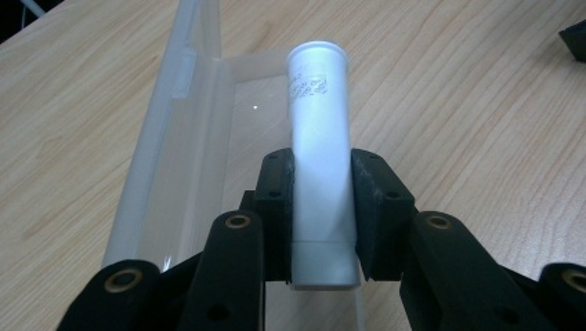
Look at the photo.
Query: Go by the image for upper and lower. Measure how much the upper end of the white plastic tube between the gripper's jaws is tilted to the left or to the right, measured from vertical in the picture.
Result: To the left by 2°.
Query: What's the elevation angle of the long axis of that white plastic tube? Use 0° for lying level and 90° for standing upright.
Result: 9°.
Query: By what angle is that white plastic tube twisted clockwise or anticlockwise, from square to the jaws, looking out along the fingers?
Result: 0°.
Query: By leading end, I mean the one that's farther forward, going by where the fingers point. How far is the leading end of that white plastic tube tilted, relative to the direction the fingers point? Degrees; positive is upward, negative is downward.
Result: 53
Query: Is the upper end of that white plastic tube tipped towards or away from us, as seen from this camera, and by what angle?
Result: Away from us by 23°.
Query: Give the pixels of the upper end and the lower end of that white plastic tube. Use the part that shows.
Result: (317,41) and (325,289)
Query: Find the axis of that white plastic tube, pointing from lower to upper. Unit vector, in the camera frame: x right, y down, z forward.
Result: x=0.00, y=-0.94, z=0.33
